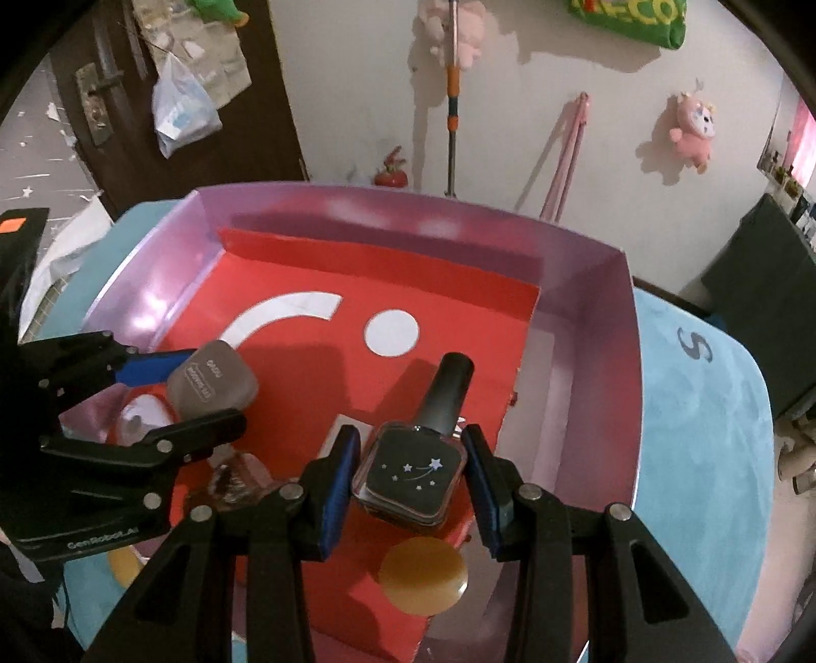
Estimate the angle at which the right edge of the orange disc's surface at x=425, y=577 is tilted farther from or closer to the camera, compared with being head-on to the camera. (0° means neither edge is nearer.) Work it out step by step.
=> Normal (right, down, forward): x=-0.11, y=-0.52, z=-0.84
Result: Closer by 4 degrees
